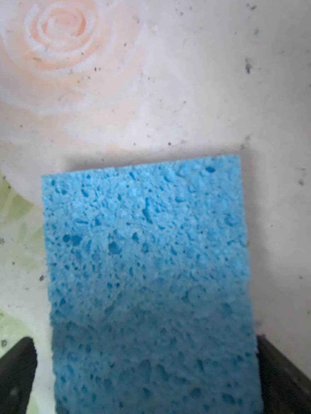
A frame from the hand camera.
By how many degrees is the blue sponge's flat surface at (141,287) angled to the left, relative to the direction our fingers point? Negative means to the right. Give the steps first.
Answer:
Normal (right, down, forward): [-0.02, -0.05, -1.00]
Fingers: [-0.06, -0.42, 0.90]
Result: 6
